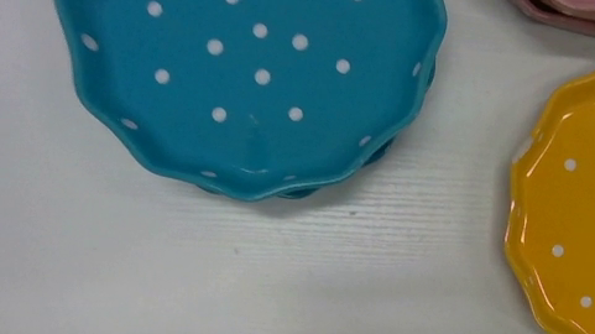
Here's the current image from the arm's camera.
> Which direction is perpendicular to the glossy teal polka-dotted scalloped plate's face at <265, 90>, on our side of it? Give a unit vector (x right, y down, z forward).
(-0.14, -0.26, -0.96)
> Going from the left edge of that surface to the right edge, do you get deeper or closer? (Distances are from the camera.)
Closer
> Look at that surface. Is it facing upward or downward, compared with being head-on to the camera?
Up
